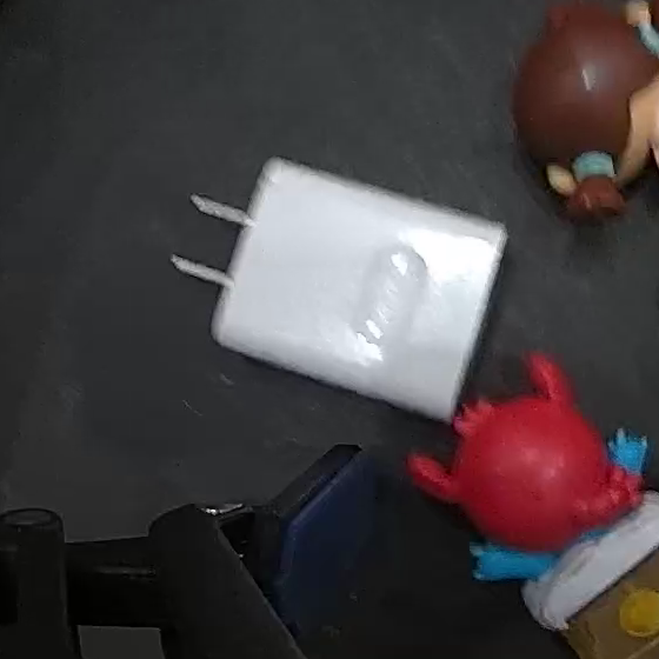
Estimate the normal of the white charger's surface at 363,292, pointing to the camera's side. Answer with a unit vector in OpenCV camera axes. [-0.17, -0.09, -0.98]
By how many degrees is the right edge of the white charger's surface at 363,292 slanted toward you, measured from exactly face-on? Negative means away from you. 8
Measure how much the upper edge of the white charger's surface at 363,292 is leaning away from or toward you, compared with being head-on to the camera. 8° away
